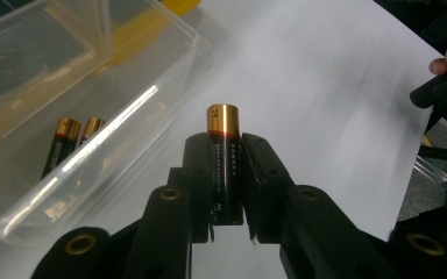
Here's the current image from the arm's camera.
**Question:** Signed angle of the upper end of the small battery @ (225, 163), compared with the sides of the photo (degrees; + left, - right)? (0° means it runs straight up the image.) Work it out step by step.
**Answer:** Ends: upper (222, 104); lower (228, 224)
Result: 3

